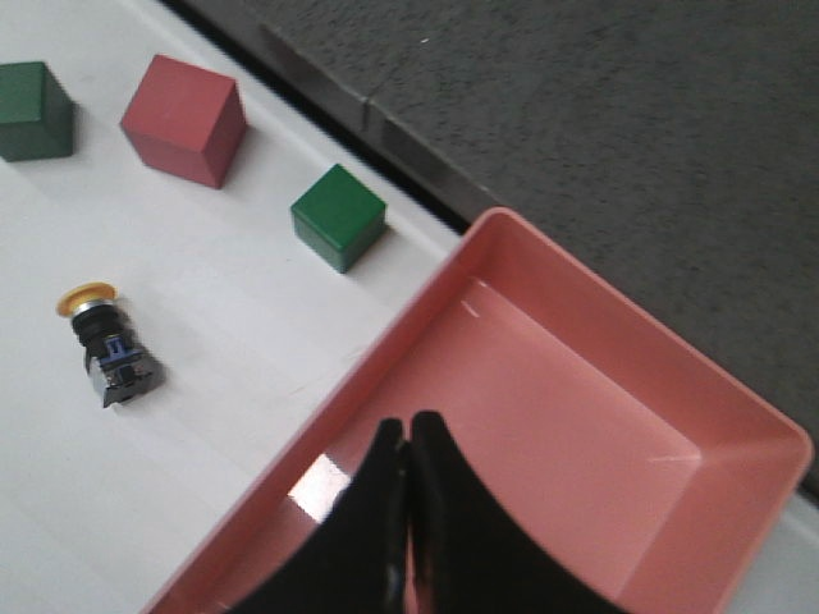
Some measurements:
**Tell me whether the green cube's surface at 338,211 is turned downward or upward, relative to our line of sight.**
up

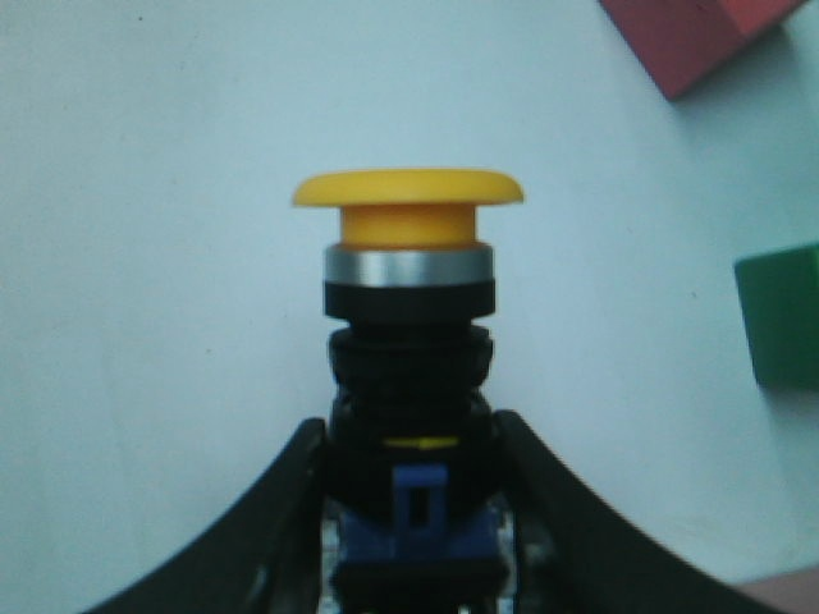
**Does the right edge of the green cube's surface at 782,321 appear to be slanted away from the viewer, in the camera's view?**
no

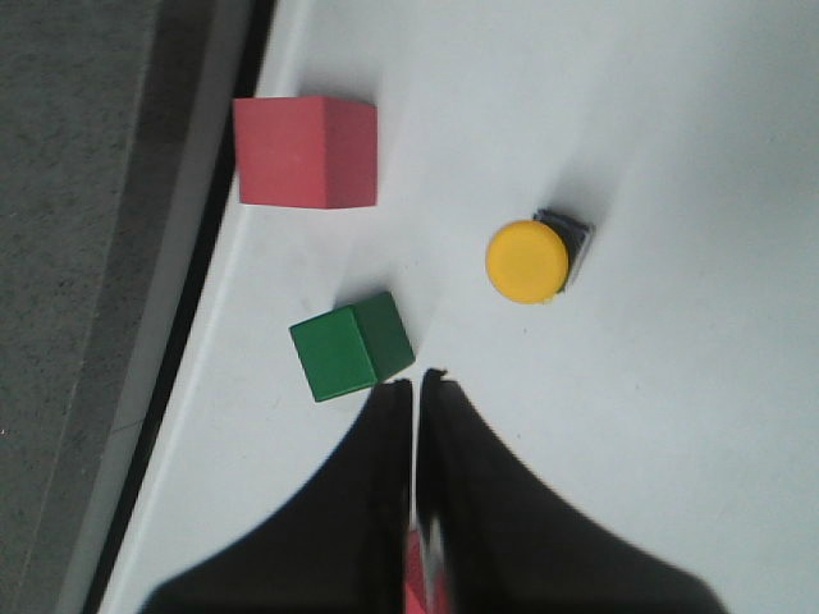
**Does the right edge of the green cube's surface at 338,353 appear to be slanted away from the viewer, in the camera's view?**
no

